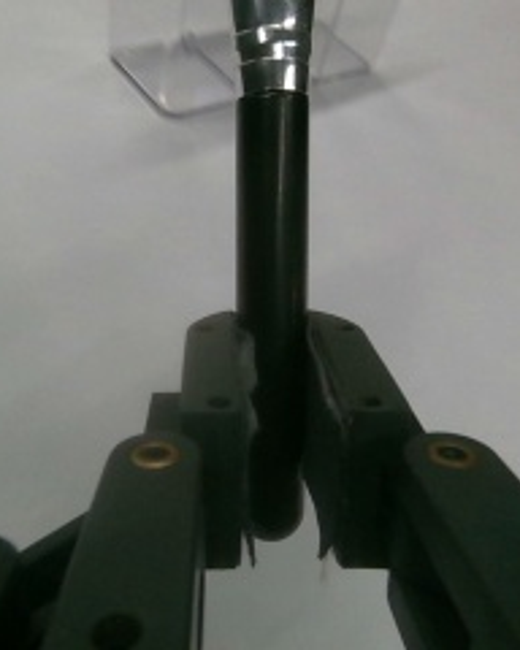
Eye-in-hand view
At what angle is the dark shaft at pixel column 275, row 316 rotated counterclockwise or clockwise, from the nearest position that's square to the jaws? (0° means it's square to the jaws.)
Counterclockwise by 4°
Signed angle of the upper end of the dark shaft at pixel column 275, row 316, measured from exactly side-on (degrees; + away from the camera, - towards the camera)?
-12
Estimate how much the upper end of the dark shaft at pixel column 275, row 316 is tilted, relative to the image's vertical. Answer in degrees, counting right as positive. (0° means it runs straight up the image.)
-3
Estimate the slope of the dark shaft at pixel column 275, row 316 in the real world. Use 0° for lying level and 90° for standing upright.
46°
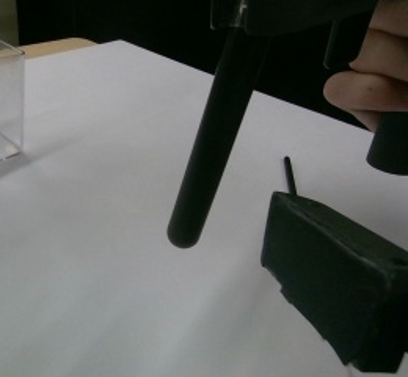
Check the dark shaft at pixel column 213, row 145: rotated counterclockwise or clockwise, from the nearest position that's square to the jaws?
Clockwise
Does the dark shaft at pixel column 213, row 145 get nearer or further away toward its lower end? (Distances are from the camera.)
Further away
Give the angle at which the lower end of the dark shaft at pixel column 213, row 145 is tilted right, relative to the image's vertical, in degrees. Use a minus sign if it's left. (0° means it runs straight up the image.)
-18
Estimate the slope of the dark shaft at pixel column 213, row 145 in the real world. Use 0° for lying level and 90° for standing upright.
78°
